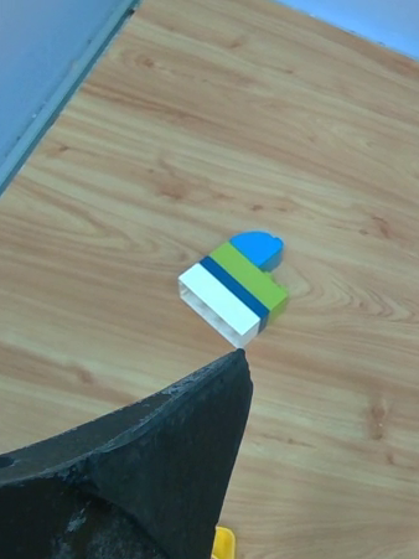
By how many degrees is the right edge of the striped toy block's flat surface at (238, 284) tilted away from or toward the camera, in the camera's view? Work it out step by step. Normal (right, down, forward): x=0.01, y=-0.46, z=-0.89
Result: Away from the camera by 3°.
